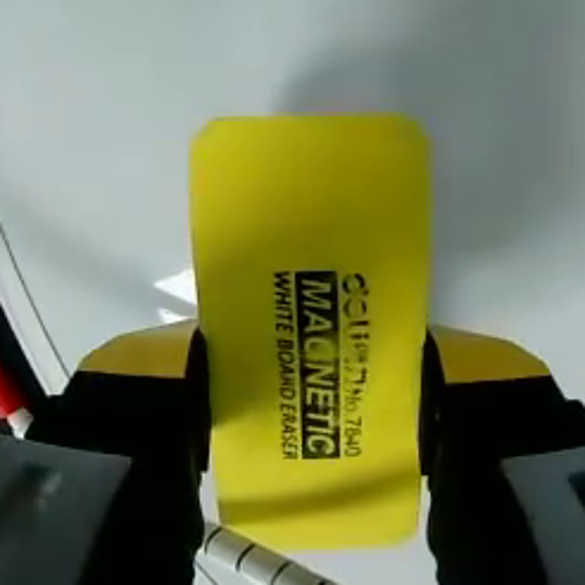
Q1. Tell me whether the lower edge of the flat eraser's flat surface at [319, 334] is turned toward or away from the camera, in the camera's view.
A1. away

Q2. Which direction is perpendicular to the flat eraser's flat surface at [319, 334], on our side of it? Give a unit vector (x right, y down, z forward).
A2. [-0.04, 0.23, -0.97]

